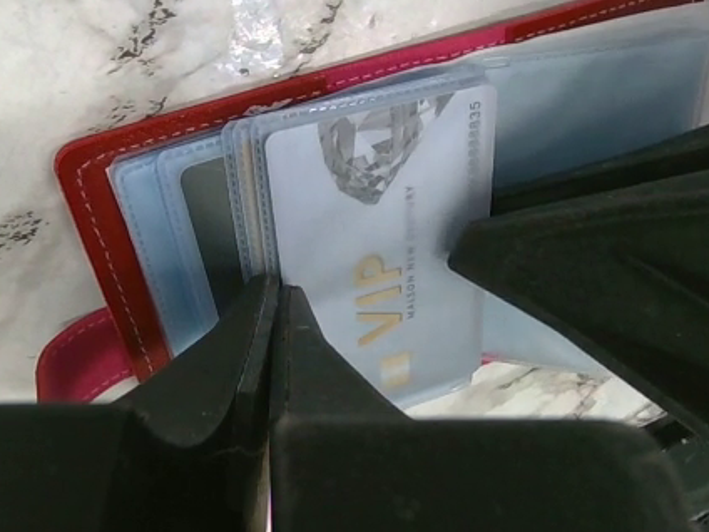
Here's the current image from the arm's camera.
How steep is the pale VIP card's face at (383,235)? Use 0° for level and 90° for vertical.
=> 2°
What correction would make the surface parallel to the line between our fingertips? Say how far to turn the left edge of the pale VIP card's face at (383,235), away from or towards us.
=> Turn it 18° away from us
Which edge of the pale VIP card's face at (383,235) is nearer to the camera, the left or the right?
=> The left edge
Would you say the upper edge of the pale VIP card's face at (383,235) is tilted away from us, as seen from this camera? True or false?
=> False
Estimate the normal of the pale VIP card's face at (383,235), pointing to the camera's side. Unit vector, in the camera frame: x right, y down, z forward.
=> (0.37, 0.51, -0.77)
